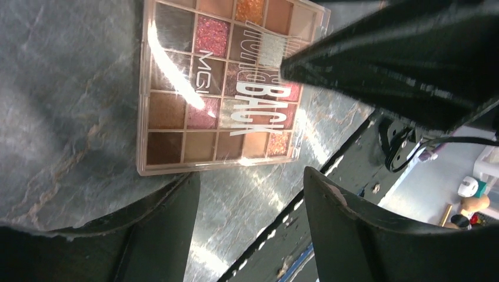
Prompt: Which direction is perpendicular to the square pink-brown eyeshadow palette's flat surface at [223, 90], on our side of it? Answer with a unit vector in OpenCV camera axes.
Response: x=0.54, y=0.32, z=-0.78

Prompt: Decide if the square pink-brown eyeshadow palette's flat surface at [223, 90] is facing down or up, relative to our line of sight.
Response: Down

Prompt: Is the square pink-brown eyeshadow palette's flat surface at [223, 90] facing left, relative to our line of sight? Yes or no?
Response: No

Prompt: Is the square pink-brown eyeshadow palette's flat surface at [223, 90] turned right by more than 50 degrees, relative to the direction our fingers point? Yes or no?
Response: No

